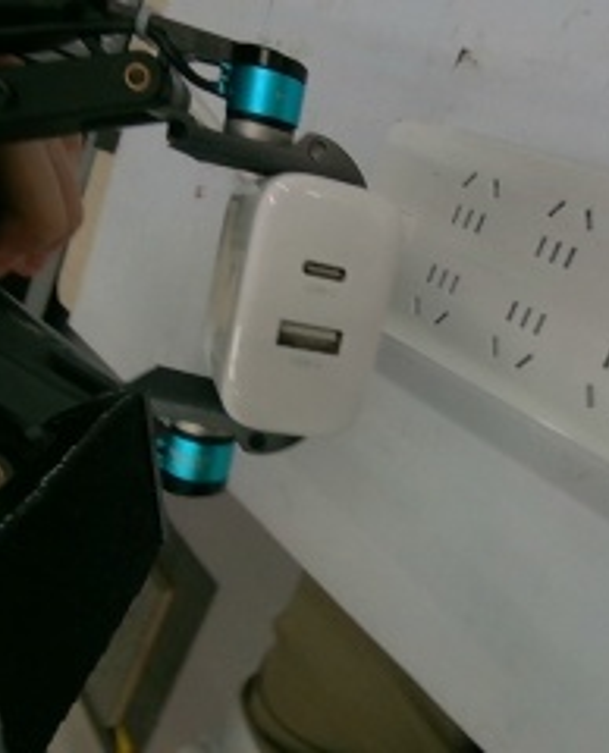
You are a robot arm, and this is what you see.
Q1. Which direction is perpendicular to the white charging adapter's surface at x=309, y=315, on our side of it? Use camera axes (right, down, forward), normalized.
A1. (0.11, 0.21, -0.97)

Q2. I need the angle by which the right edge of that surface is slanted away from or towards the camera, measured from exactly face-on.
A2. Away by 7 degrees.

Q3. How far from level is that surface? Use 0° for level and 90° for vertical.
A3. 57 degrees.

